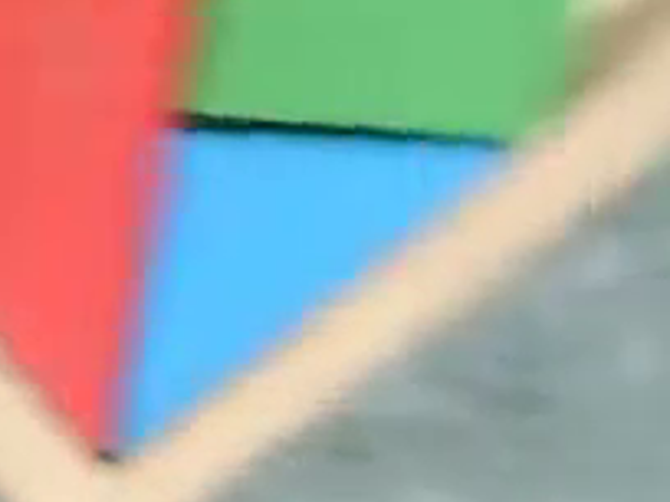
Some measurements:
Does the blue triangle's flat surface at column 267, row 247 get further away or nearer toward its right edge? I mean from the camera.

Further away

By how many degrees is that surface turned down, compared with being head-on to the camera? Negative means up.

15

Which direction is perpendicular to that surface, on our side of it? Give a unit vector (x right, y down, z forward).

[0.39, 0.24, -0.89]

